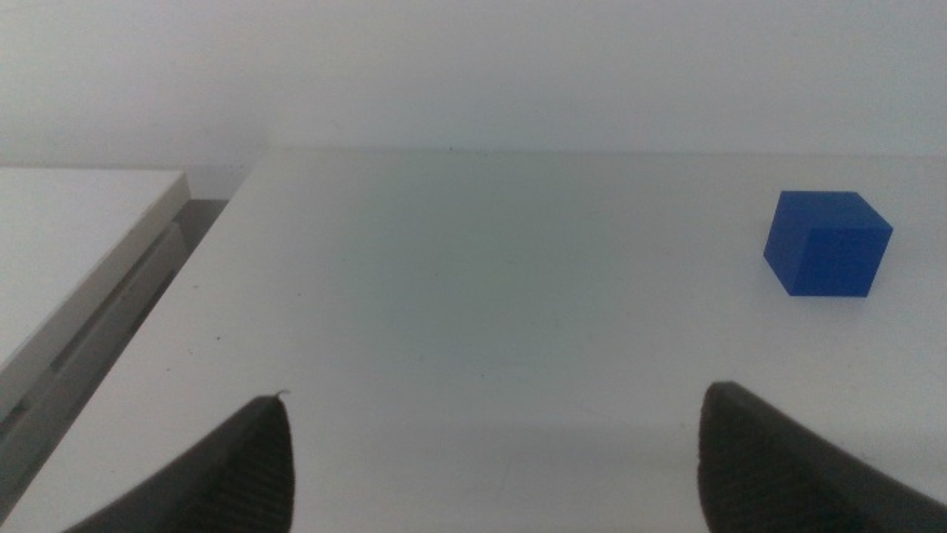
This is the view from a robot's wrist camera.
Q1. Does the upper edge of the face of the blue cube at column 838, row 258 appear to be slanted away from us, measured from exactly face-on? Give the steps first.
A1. Normal (right, down, forward): (-0.04, 0.61, -0.79)
Result: No

